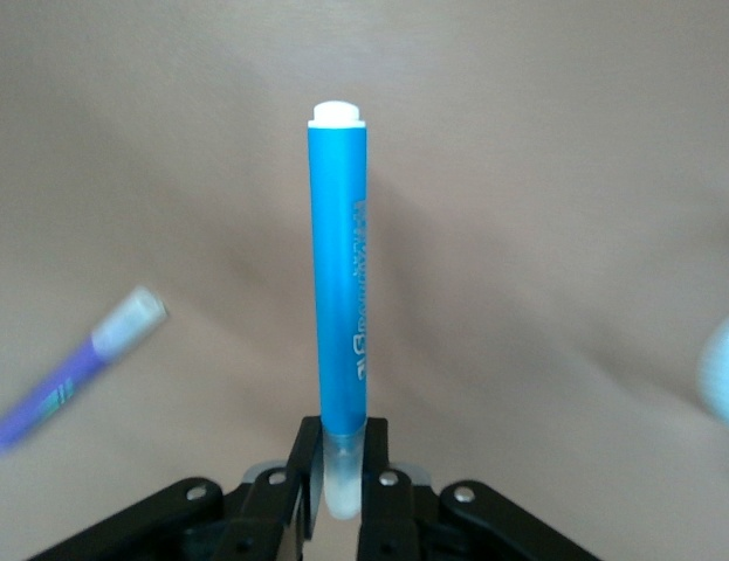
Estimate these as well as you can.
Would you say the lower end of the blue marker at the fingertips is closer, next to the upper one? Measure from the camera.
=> No.
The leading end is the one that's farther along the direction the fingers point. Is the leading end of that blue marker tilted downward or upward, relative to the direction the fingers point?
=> Downward.
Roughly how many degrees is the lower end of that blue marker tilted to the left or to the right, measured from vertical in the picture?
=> 2 deg to the right.
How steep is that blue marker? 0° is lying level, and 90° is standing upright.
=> 8 deg.
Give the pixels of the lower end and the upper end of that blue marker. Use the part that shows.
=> 347,518 and 335,102
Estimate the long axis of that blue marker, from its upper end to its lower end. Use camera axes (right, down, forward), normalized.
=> (0.00, 0.92, 0.40)
